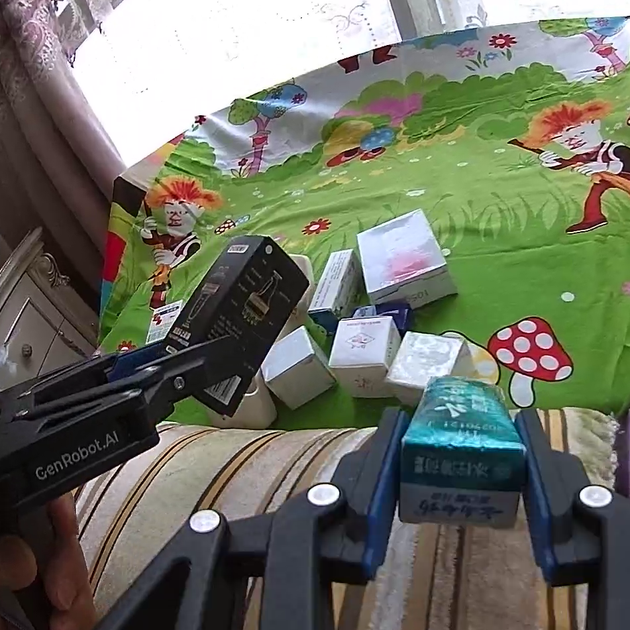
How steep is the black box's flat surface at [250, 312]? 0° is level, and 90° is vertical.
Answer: 80 degrees
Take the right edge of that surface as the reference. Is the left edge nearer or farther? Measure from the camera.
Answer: nearer
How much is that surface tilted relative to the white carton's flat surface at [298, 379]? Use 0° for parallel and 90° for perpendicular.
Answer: 32 degrees
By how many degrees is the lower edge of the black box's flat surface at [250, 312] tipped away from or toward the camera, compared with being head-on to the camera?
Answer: 5 degrees away from the camera
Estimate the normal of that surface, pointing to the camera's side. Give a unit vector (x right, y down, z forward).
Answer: [0.58, 0.08, -0.81]
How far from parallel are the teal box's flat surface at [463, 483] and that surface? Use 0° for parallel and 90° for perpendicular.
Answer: 56 degrees
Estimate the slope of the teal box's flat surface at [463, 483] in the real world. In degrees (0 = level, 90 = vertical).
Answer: 48 degrees
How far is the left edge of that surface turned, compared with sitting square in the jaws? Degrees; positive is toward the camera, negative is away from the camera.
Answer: 0
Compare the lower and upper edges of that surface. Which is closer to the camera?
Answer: the upper edge
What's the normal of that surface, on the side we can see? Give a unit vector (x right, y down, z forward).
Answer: [-0.34, 0.09, -0.93]
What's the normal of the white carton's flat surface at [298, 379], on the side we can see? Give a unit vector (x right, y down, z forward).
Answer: [0.26, 0.53, -0.81]
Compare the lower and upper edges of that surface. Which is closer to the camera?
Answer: the upper edge
